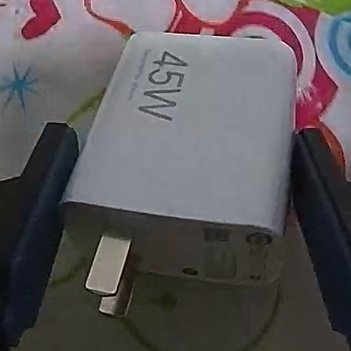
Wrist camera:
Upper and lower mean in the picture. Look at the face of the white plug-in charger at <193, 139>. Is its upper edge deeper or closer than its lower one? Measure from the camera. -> Deeper.
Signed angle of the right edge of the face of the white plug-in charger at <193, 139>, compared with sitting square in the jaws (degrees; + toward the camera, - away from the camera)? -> 4
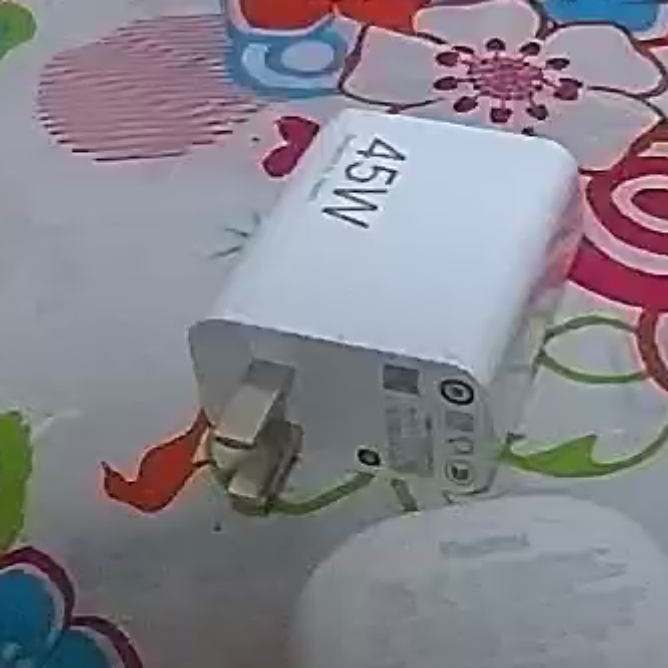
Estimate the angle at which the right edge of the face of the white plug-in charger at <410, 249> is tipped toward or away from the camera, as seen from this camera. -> Toward by 2°.
